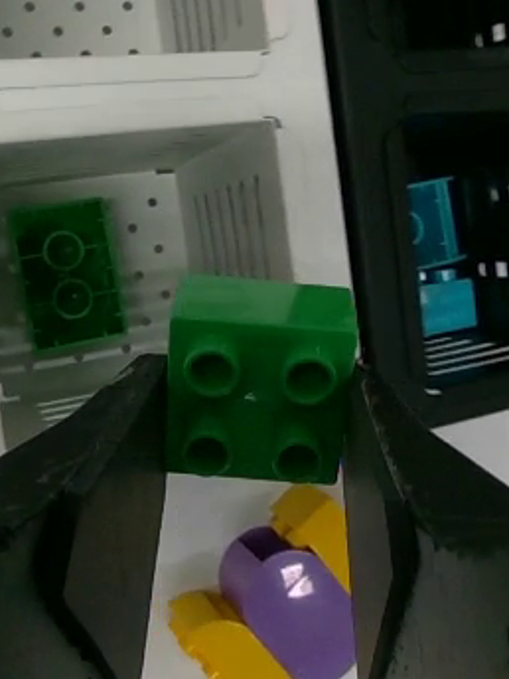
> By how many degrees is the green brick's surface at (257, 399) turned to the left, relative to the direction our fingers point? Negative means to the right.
-1
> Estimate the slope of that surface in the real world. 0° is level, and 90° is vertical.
29°
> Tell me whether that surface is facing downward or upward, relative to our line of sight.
down
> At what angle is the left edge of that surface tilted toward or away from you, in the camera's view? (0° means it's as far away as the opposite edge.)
2° away
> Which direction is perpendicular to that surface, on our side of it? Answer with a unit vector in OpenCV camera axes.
x=-0.03, y=0.40, z=-0.92
